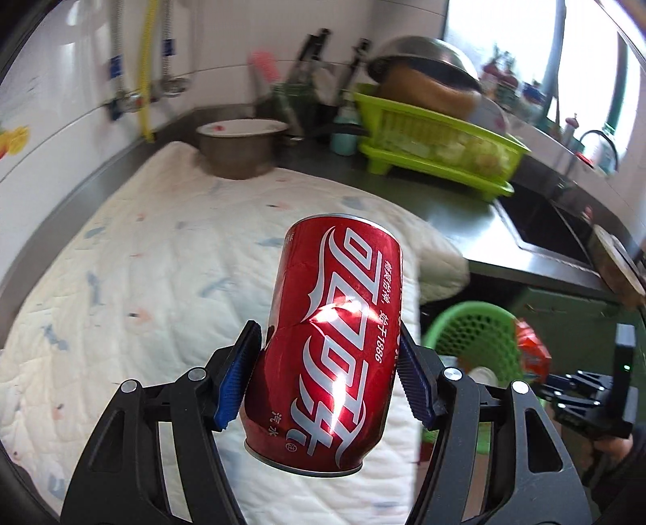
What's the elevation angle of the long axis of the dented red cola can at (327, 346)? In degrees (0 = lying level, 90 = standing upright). 14°
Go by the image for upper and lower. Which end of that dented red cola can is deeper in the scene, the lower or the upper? upper
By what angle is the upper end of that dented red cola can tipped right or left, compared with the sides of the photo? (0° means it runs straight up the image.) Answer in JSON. {"direction": "right", "degrees": 9}
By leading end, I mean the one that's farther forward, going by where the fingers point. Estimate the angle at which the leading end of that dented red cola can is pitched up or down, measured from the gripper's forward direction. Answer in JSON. {"direction": "up", "degrees": 45}
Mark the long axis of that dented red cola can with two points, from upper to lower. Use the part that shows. (347, 215) and (305, 475)
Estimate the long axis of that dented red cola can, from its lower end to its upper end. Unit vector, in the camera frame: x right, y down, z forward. [0.16, -0.86, 0.49]
